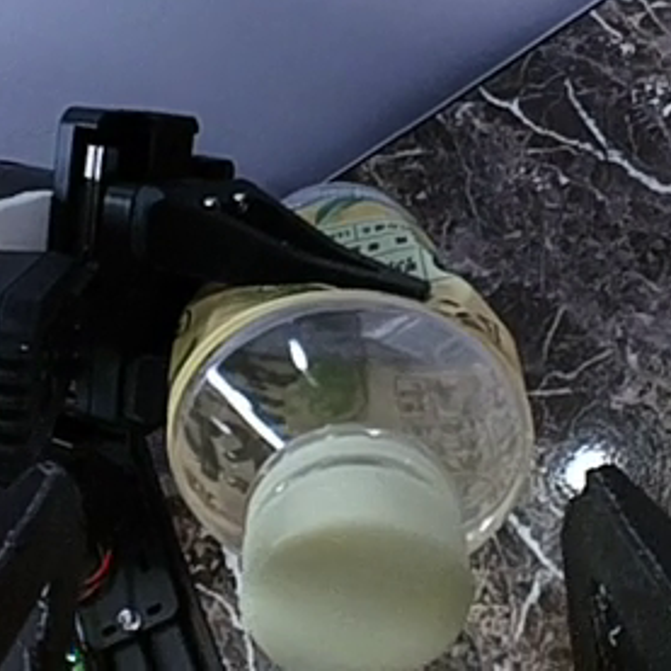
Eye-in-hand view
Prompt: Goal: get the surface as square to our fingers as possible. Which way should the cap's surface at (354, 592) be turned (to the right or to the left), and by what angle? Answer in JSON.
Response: {"turn": "right", "degrees": 1}

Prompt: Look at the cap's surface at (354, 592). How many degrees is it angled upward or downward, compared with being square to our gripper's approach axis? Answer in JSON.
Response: {"direction": "up", "degrees": 29}

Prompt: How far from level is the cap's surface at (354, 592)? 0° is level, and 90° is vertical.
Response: 48 deg.

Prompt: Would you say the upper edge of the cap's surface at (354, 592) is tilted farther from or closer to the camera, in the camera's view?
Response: Closer.

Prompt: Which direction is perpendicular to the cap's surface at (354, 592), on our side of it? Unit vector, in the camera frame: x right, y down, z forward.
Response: x=-0.01, y=0.22, z=-0.97

